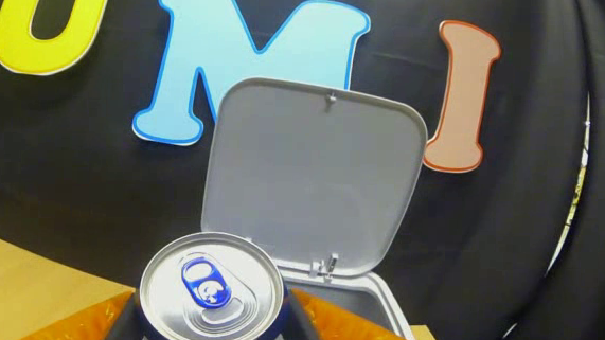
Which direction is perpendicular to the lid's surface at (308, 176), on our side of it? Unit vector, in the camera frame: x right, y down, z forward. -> [0.04, 0.27, -0.96]
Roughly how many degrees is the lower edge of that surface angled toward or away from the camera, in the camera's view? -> 17° away
